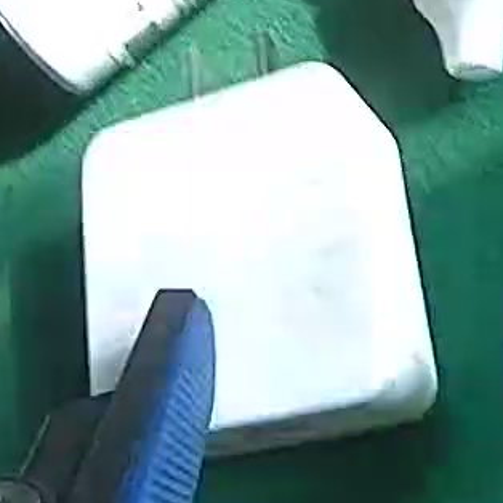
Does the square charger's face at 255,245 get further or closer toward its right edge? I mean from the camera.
closer

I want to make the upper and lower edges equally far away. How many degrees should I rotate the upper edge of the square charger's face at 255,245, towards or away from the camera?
turn it 19 deg towards the camera

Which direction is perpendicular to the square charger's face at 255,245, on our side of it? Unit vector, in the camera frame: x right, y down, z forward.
x=-0.36, y=-0.29, z=-0.88

